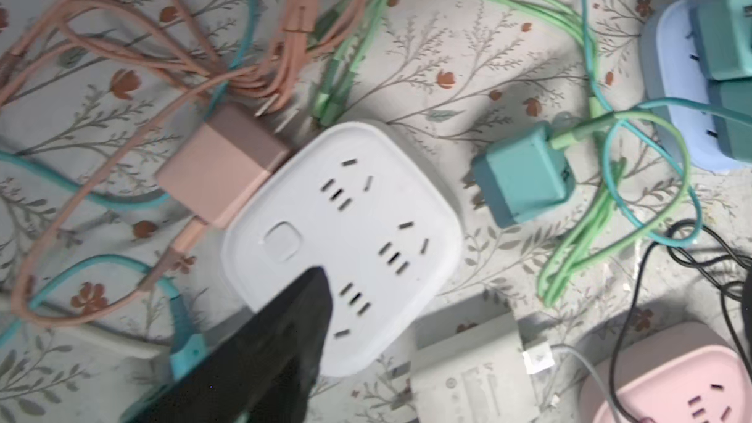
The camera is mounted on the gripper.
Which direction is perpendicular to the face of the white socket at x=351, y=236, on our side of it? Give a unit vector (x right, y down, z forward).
x=-0.20, y=0.21, z=-0.96
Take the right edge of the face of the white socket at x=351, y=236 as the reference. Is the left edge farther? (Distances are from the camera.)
Yes.
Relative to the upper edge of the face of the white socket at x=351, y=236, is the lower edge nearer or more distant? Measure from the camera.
More distant.
